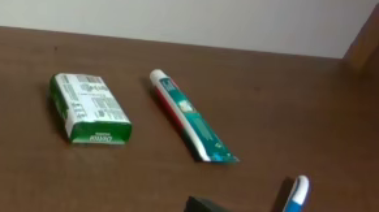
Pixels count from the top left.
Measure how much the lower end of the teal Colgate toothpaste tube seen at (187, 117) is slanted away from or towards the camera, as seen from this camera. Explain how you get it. Ends: lower (225, 167); upper (152, 71)
Axis, upper to lower (right, down, forward): x=0.43, y=0.62, z=-0.65
Result: Towards by 40 degrees.
